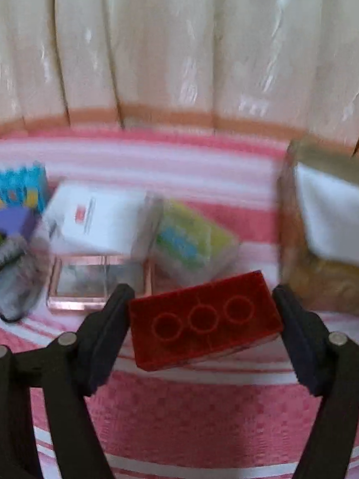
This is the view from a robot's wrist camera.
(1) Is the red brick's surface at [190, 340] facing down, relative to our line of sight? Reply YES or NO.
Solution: NO
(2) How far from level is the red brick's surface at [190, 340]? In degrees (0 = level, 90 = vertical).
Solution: 14 deg.
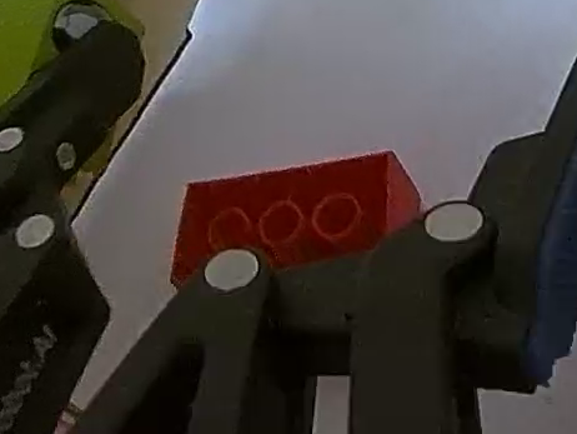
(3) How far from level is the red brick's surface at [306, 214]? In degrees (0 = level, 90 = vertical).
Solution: 3 deg.
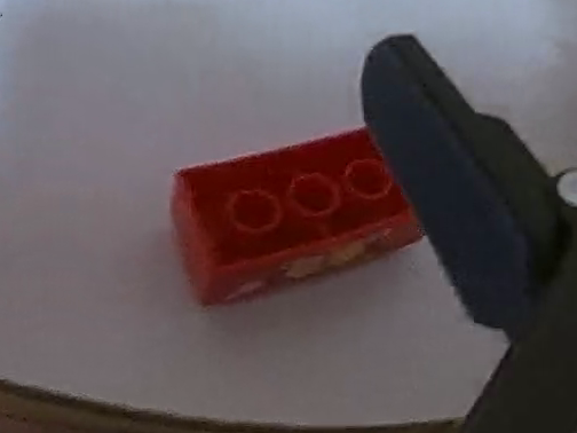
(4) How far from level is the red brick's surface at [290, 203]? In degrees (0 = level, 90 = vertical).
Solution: 6 deg.
